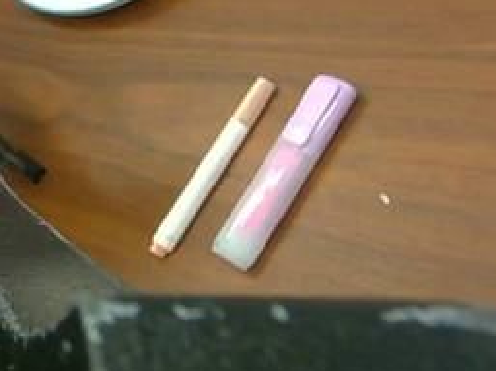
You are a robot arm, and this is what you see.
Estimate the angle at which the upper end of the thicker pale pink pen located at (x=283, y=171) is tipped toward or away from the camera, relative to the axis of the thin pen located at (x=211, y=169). 2° toward
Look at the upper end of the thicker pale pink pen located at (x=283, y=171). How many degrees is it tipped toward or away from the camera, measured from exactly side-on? 4° away
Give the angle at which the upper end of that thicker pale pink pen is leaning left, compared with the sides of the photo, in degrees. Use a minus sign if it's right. -32
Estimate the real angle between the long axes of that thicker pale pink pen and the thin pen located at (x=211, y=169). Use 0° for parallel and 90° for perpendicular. 2°
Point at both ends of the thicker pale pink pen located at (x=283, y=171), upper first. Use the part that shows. (x=340, y=78) and (x=227, y=262)
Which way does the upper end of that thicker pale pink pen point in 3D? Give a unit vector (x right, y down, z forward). x=0.51, y=-0.86, z=0.04
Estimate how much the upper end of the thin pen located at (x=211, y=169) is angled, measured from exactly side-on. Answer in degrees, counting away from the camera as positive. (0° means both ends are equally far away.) 4
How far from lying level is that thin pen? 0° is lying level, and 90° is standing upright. 1°
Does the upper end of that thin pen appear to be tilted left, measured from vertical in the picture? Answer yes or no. No
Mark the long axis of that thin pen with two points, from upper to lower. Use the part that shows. (x=267, y=81) and (x=155, y=255)
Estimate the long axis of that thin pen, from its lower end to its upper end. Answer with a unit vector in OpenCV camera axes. x=0.53, y=-0.85, z=0.08
